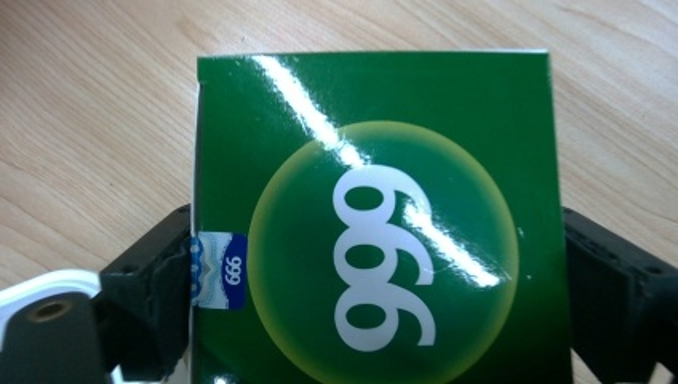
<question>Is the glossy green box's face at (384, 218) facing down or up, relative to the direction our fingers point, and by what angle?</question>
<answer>up by 22°</answer>
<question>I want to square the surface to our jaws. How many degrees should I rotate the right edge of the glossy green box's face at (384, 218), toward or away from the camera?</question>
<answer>turn it away from the camera by 1°</answer>
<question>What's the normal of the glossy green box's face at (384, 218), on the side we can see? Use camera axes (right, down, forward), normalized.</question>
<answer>(0.00, -0.07, -1.00)</answer>
